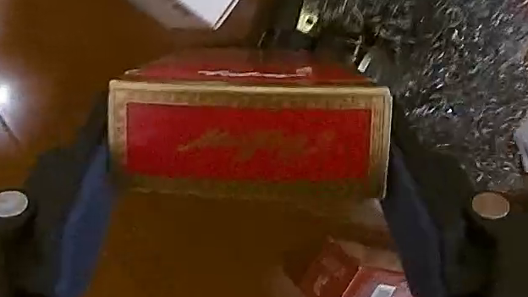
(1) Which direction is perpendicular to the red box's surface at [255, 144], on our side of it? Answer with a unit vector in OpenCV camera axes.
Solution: (-0.01, 0.28, -0.96)
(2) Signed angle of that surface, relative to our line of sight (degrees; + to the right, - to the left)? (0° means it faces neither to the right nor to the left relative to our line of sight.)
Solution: -2
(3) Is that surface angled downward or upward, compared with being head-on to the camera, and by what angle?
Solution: Down by 16°
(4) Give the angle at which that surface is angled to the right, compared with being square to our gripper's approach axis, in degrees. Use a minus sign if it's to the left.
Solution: -4
